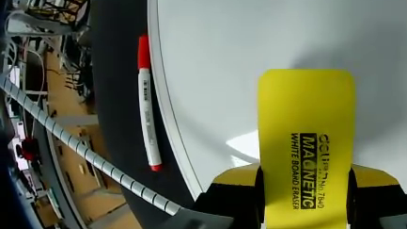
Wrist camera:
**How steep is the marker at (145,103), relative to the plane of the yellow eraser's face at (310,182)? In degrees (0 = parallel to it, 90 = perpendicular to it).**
1 degree

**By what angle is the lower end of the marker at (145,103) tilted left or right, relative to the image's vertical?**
right by 5 degrees

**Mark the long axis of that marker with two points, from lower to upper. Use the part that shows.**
(157,171) and (146,35)

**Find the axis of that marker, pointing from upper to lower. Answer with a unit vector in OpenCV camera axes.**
(0.11, 0.99, 0.04)

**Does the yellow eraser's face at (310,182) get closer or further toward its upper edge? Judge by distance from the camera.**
closer

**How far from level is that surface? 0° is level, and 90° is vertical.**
4 degrees

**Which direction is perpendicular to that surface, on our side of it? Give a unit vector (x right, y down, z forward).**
(-0.45, 0.10, -0.89)

